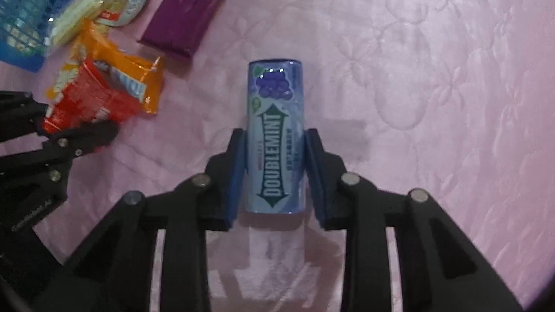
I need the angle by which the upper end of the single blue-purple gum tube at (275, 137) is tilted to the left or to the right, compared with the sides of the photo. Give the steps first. Ends: upper (273, 59); lower (276, 215)
Result: 1 deg left
